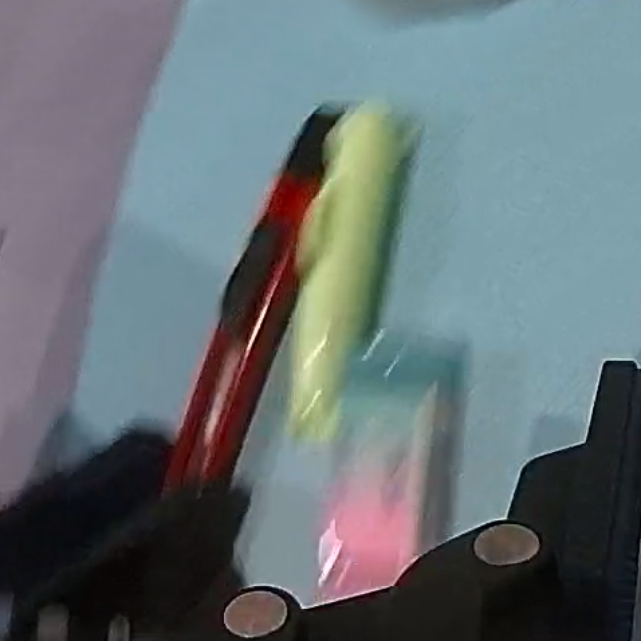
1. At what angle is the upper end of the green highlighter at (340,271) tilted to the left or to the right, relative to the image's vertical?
11 degrees right
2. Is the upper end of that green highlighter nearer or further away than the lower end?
further away
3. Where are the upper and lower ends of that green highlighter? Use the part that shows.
(378,102) and (311,441)
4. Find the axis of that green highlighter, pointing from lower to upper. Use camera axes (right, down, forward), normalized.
[0.20, -0.97, 0.16]
